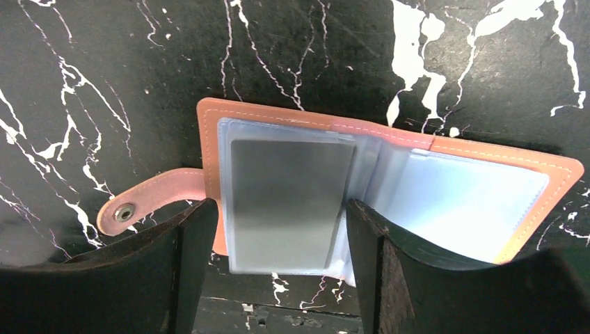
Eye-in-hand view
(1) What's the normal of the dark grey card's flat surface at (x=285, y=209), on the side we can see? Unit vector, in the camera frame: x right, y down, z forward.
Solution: x=-0.10, y=0.53, z=-0.84
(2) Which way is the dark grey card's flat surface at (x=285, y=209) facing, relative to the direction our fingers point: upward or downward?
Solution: up
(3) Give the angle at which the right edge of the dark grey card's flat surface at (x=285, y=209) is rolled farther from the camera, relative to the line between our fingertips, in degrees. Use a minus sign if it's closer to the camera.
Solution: -6
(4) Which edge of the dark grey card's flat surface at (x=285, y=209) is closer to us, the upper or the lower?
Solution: upper
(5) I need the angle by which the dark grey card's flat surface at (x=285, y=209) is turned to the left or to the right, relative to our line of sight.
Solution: 9 degrees left
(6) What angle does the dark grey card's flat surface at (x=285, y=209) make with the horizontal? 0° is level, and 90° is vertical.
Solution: 5 degrees
